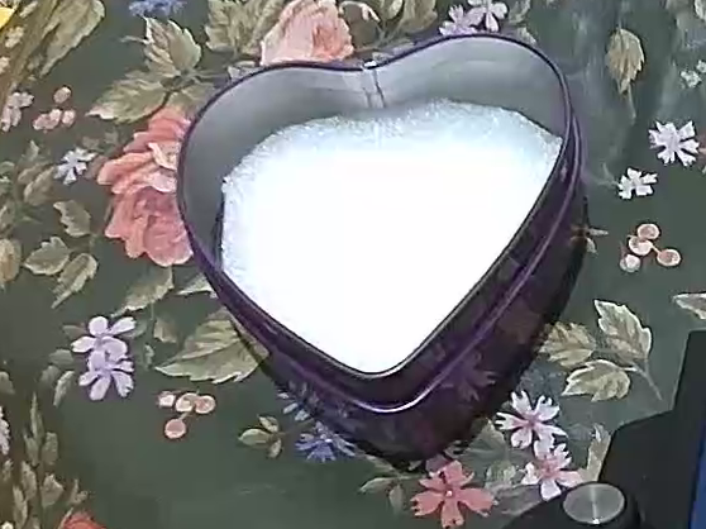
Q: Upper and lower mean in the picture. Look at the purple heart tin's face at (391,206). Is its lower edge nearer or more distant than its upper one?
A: Nearer.
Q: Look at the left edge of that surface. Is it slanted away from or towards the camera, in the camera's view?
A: Away.
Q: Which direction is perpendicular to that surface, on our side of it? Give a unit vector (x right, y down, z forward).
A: x=-0.24, y=-0.64, z=-0.73
